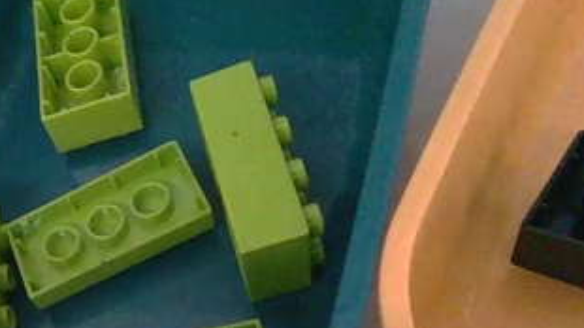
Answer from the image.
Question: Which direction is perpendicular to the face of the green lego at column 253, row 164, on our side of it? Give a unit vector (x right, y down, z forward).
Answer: x=-0.08, y=-0.57, z=-0.81

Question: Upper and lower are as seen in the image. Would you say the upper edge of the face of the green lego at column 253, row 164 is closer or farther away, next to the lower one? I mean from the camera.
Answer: Farther away

